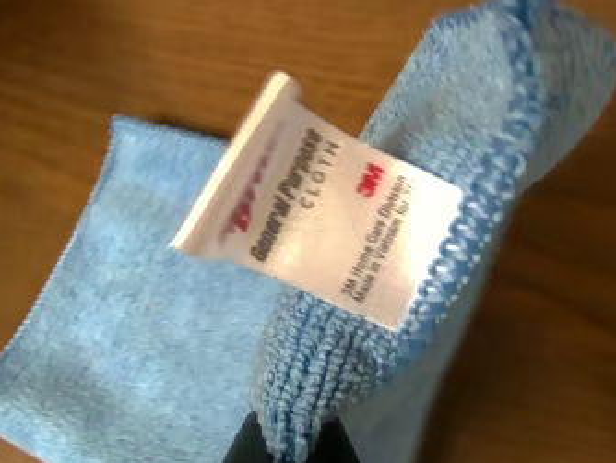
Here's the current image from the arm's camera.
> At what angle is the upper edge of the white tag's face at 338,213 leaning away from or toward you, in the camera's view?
3° away.
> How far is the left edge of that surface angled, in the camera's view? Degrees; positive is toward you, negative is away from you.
5
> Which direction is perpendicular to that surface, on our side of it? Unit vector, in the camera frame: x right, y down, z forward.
(0.04, -0.02, -1.00)
